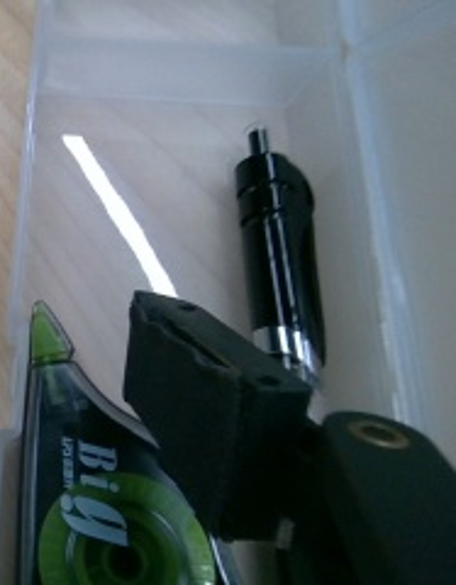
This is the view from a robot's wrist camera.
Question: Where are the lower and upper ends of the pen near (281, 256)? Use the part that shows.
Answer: (298, 386) and (263, 126)

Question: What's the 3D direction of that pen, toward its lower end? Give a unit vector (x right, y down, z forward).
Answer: (0.08, 0.94, -0.33)

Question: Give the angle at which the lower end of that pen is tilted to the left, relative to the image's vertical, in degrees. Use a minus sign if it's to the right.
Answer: -8

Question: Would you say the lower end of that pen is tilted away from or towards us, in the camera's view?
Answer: Towards us.

